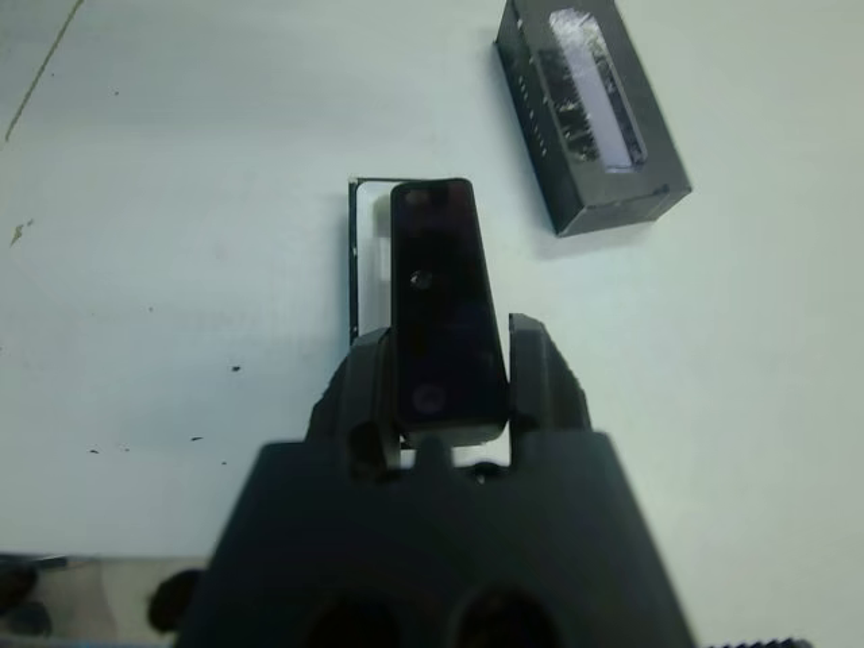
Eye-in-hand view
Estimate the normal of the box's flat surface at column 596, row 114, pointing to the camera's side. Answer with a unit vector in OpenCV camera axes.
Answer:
(0.06, -0.25, -0.97)
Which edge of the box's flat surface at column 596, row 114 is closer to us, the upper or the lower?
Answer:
lower
